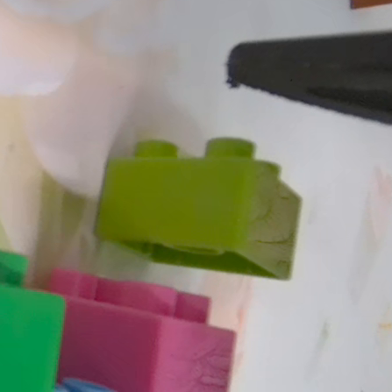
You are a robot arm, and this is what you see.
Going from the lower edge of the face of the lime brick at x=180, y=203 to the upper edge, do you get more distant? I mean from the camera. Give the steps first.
Normal (right, down, forward): (-0.31, -0.15, -0.94)
Result: yes
